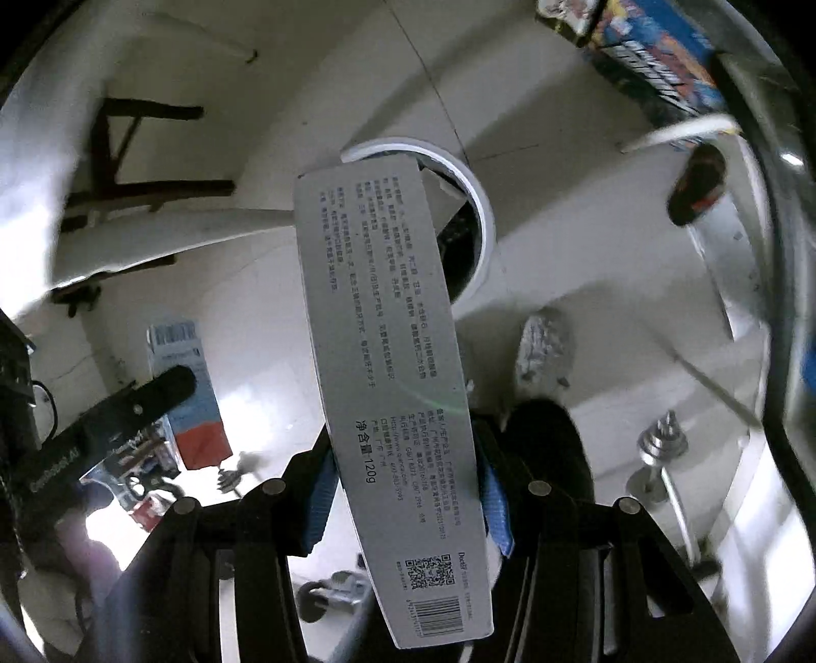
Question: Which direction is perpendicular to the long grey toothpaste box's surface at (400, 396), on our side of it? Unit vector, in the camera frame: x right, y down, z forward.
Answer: [0.03, -0.06, -1.00]

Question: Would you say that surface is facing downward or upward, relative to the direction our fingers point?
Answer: Up

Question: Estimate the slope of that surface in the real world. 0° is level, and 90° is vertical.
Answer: 28 degrees

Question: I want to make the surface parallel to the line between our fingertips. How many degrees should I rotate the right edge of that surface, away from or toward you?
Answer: Turn it 1 degree toward me

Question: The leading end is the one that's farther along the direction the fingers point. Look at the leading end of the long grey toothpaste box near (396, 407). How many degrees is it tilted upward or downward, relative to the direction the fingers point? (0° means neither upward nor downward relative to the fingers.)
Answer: 75 degrees up

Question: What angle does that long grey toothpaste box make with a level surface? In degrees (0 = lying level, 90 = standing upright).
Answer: 17 degrees

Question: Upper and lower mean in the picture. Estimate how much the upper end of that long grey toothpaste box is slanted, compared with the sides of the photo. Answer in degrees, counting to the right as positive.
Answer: -10

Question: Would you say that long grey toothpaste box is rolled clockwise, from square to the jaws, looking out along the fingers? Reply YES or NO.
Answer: NO

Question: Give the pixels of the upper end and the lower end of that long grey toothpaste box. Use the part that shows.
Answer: (355, 161) and (445, 646)

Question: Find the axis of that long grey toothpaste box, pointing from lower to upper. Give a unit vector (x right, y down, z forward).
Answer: [-0.17, -0.98, 0.05]

